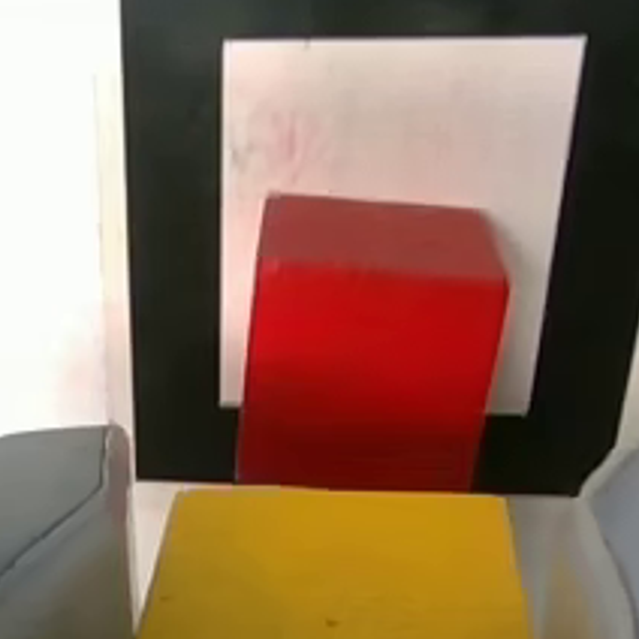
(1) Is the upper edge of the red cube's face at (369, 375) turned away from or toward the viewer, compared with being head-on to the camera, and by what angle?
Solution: toward by 24 degrees
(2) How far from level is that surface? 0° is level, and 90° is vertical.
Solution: 2 degrees
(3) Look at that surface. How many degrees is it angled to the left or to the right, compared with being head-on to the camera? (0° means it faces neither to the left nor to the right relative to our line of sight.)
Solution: right by 2 degrees
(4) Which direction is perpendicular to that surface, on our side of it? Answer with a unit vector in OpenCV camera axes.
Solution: [-0.01, 0.37, -0.93]
